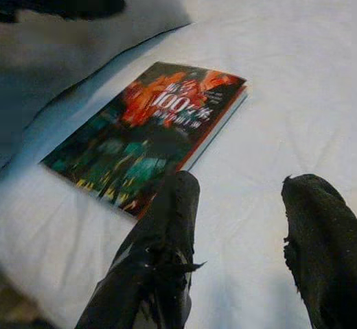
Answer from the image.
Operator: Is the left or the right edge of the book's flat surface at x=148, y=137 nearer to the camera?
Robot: the right edge
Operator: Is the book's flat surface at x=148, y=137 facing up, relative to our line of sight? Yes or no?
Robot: yes
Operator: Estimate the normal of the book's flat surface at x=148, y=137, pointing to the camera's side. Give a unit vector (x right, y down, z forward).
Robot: (-0.26, -0.60, -0.75)
